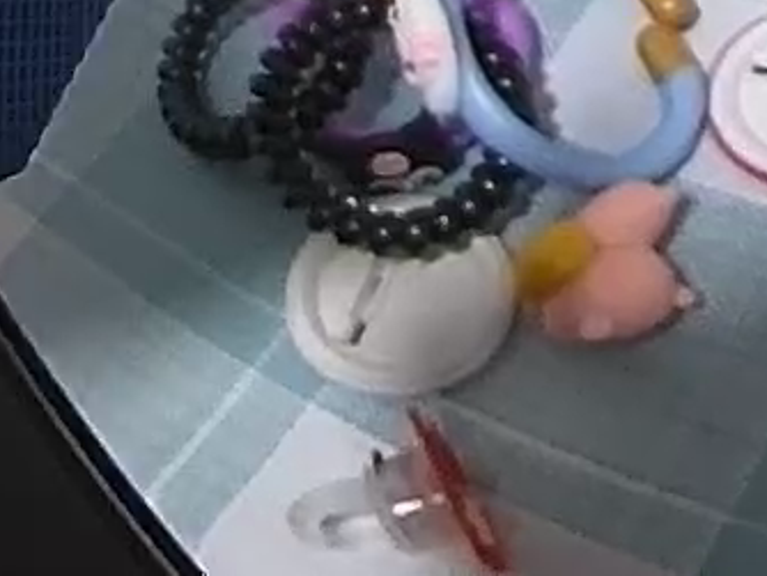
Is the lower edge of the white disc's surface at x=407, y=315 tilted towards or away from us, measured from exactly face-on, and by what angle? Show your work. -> Normal (right, down, forward): x=-0.32, y=-0.40, z=-0.86
Result: Towards us by 24 deg
